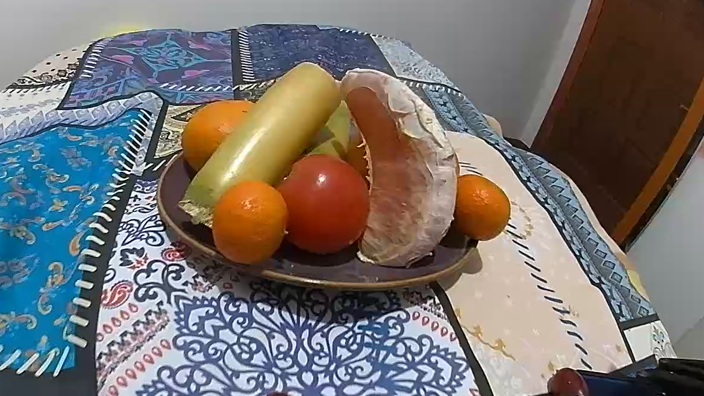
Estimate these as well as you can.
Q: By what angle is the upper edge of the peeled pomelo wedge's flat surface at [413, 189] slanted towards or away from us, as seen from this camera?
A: 5° away from us
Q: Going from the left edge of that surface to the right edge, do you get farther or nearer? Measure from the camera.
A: nearer
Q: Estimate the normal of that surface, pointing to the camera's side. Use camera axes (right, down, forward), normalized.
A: (-0.55, -0.05, -0.83)
